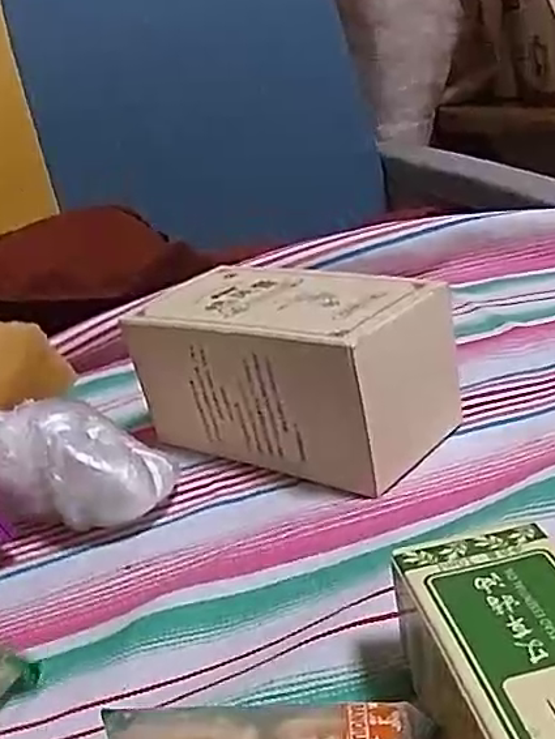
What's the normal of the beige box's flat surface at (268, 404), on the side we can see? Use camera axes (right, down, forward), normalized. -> x=-0.63, y=0.40, z=-0.67
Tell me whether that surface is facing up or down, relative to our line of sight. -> Down
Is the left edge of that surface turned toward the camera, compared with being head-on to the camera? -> No
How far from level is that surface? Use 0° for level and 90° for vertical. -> 89 degrees
